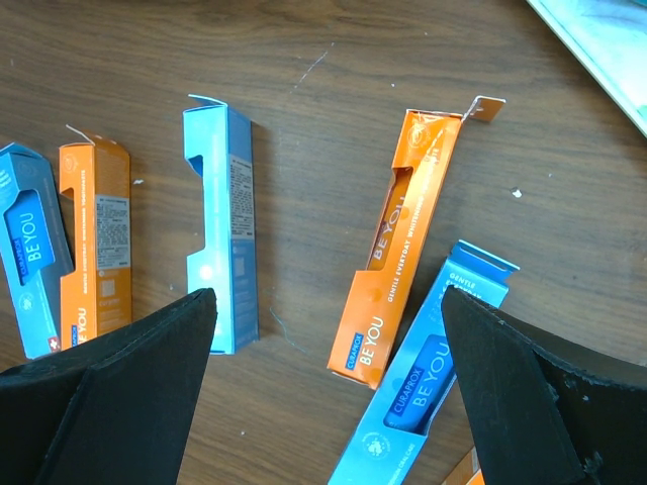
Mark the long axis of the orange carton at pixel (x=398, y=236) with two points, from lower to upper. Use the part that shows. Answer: (x=352, y=380) and (x=446, y=84)
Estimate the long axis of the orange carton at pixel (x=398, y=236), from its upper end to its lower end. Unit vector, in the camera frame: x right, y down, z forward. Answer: (-0.29, 0.95, 0.08)
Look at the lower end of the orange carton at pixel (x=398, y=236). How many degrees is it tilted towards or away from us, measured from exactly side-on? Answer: 1° away
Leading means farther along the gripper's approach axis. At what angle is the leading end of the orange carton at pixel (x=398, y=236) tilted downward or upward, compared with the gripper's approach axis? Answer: 45° up
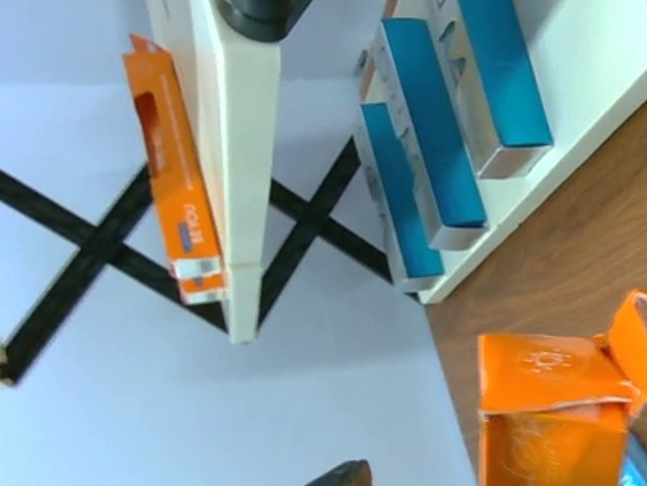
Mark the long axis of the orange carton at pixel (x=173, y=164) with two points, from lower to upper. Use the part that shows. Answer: (x=198, y=277) and (x=143, y=36)
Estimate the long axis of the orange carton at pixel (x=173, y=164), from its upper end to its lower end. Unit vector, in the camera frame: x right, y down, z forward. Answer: (0.19, 0.92, -0.35)
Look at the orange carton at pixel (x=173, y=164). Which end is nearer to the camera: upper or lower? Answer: lower
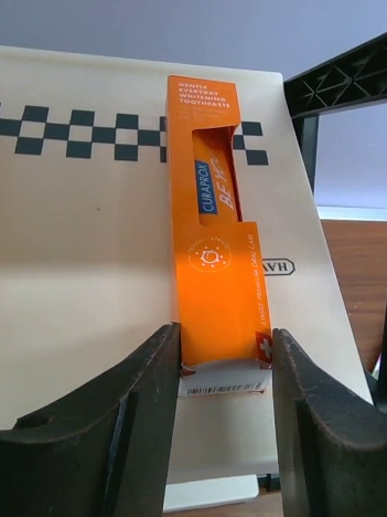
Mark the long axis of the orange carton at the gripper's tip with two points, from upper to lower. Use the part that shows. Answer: (x=193, y=74) and (x=234, y=393)
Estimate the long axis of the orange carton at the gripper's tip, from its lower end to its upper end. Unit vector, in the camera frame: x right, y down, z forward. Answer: (-0.07, -0.80, 0.59)
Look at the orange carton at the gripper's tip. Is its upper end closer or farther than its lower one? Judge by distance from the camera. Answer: farther
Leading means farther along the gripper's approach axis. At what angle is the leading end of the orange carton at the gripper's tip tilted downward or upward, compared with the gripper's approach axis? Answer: 7° up
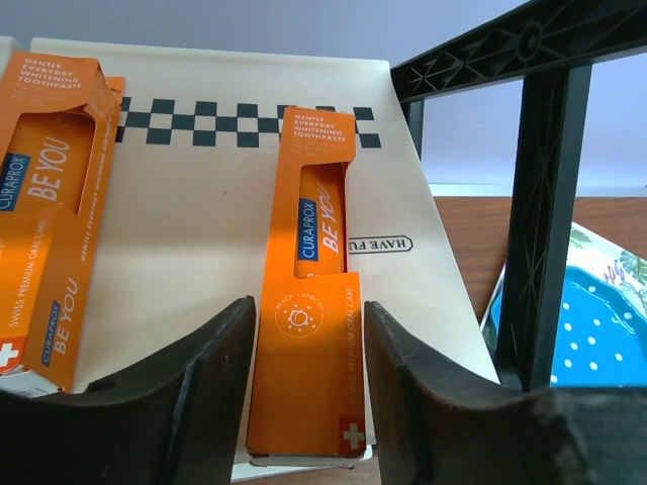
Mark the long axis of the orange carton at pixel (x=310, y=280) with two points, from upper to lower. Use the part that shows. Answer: (x=314, y=107) and (x=305, y=465)
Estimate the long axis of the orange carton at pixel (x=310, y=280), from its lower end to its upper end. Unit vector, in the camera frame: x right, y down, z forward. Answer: (0.00, -0.78, 0.62)
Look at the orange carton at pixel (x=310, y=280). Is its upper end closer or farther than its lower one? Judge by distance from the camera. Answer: farther
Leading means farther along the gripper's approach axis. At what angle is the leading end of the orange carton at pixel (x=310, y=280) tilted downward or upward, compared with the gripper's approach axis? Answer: 4° up
